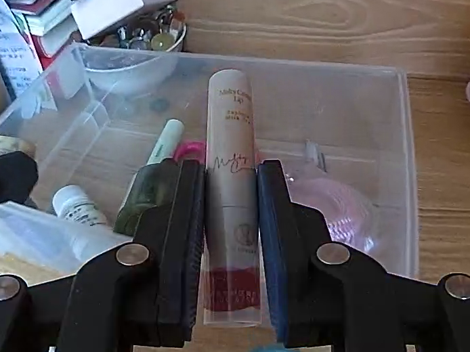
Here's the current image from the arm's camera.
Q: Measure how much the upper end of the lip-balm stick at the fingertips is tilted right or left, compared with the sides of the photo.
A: 1 deg left
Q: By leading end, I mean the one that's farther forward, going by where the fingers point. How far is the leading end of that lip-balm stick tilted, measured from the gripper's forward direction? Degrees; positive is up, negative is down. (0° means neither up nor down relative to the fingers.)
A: 34
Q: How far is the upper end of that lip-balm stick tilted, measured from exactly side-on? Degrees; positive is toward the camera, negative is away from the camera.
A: -27
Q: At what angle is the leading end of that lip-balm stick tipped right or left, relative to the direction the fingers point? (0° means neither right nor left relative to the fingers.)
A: 0 deg
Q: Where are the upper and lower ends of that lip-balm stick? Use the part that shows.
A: 230,69 and 233,325
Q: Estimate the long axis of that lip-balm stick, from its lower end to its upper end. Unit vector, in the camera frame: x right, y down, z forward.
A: x=-0.01, y=-0.89, z=0.46
